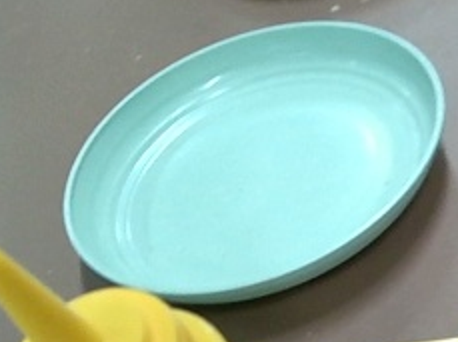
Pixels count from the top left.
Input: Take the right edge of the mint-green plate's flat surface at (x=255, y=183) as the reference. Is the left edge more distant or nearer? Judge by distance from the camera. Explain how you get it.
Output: Normal (right, down, forward): [-0.36, -0.73, -0.58]
Result: More distant.
